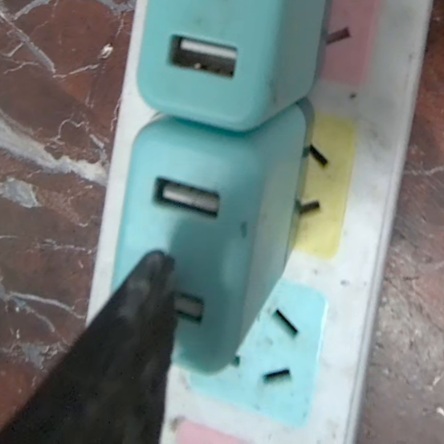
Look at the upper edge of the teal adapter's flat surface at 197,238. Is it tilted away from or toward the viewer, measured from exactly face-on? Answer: toward
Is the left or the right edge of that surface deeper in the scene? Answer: left
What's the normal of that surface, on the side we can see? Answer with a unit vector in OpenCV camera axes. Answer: (-0.34, 0.37, -0.86)
